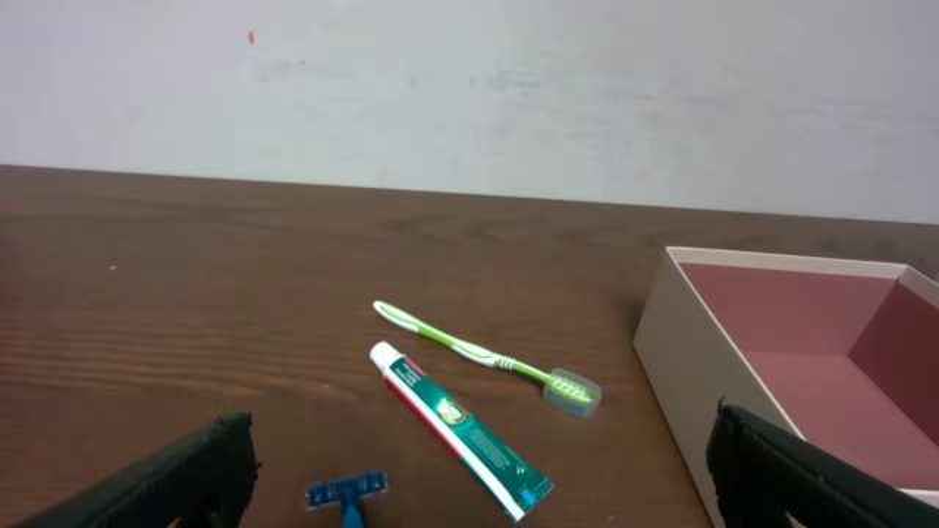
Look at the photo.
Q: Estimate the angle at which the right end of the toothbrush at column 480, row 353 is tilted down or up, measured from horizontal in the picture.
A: down by 22°
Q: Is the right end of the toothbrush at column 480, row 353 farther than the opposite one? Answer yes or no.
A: no
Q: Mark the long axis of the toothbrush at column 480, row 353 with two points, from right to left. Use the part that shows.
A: column 594, row 399 and column 371, row 308
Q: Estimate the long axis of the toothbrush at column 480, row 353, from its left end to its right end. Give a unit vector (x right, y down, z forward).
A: [0.86, 0.28, -0.42]
